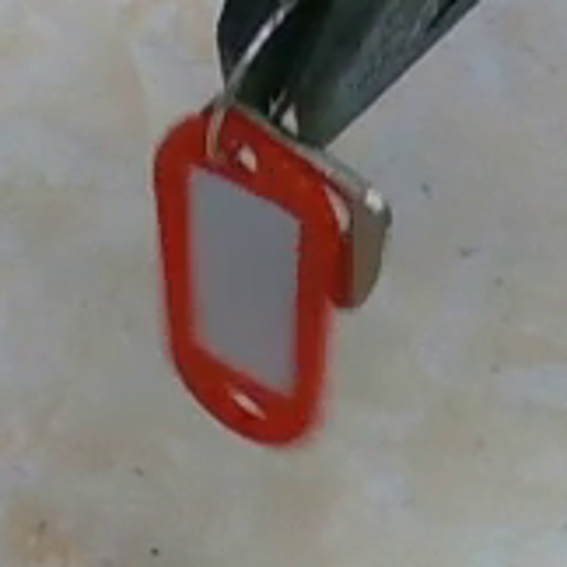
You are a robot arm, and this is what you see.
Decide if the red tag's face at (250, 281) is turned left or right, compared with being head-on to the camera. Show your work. Normal (right, down, forward): [-0.38, 0.51, -0.77]
Result: Left
